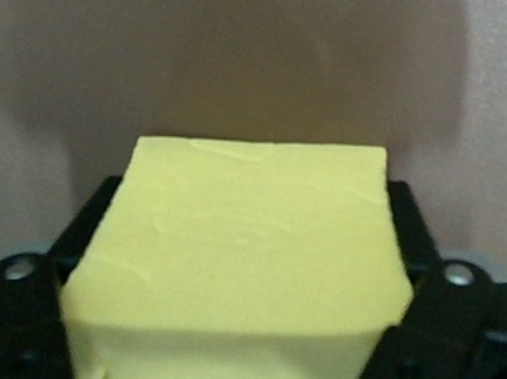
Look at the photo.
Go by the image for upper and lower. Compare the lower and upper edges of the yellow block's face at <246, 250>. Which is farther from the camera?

Upper

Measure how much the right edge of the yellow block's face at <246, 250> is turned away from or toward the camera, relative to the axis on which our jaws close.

3 degrees away

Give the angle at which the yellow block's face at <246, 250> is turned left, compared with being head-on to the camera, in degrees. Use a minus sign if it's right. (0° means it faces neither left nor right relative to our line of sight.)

0

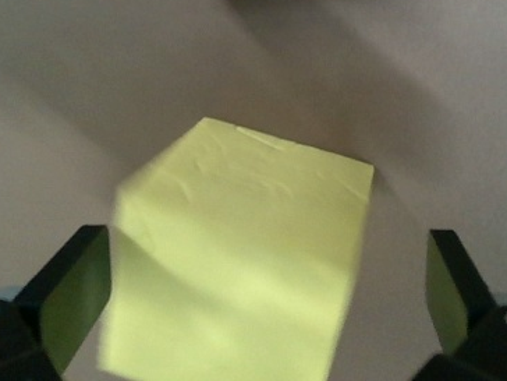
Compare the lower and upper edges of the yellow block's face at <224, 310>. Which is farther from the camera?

Lower

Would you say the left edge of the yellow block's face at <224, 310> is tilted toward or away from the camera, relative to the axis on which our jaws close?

Away

